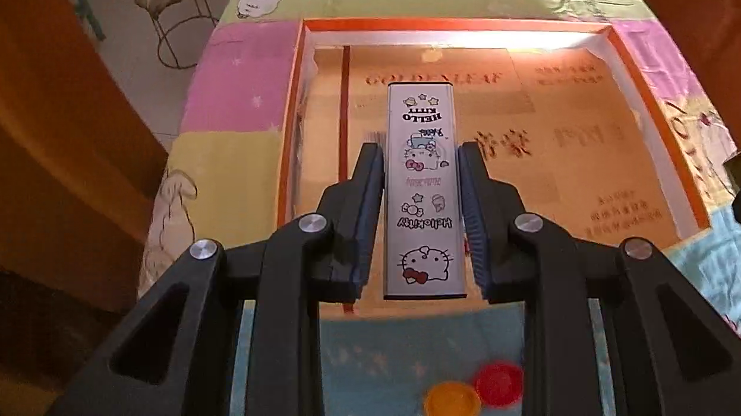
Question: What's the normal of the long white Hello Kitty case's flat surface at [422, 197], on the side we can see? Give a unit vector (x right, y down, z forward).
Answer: x=-0.02, y=-0.20, z=-0.98

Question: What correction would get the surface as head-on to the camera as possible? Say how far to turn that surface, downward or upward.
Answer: Turn it down by 13°

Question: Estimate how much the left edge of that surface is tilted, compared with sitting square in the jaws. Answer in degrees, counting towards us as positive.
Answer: 6

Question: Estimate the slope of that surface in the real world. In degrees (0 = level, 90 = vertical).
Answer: 10°

